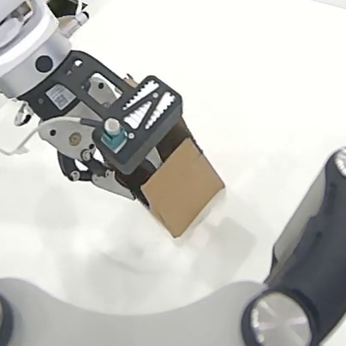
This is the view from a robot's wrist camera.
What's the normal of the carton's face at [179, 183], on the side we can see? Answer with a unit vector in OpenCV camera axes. [0.58, 0.55, -0.60]
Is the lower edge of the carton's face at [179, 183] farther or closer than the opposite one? Farther.
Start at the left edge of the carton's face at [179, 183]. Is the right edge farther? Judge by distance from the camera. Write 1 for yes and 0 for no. 1
